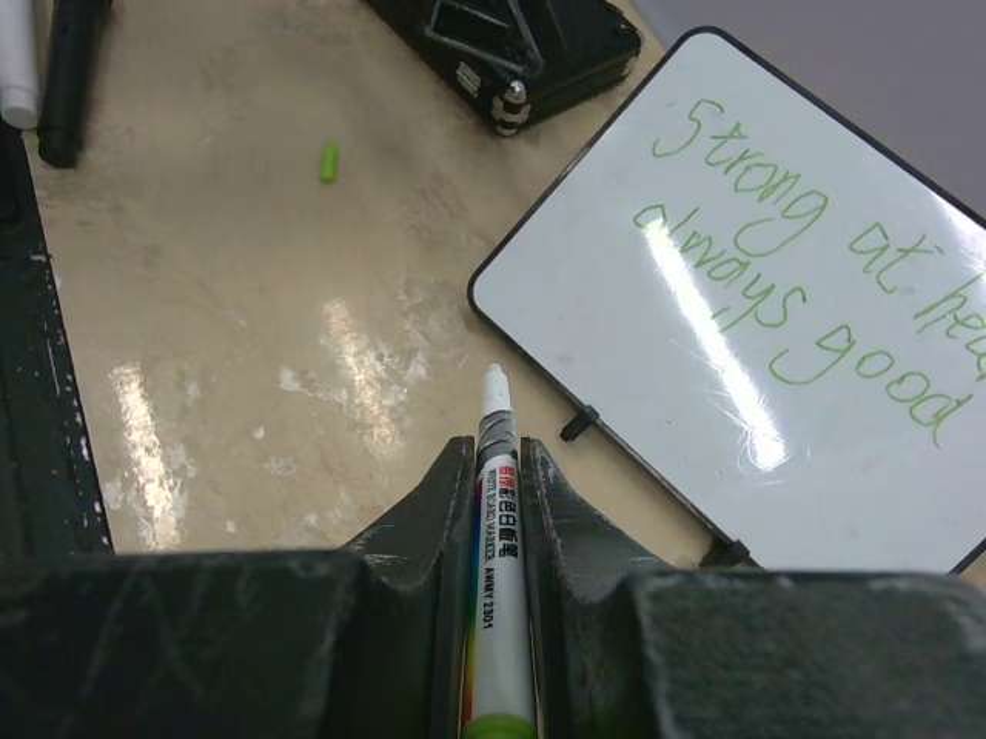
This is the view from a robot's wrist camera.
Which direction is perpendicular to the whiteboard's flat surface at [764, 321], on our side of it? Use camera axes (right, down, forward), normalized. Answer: [-0.23, -0.05, -0.97]
